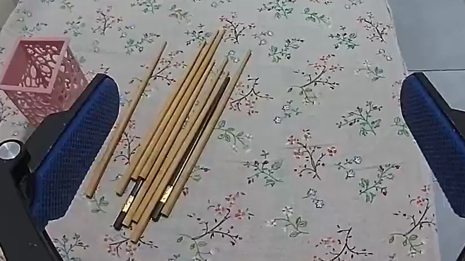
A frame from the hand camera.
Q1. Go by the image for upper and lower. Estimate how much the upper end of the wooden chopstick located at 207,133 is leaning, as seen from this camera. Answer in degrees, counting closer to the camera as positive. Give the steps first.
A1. Ends: upper 250,50; lower 163,215
Axis, lower to upper (right, down, forward): [0.39, -0.83, 0.40]
Result: -23

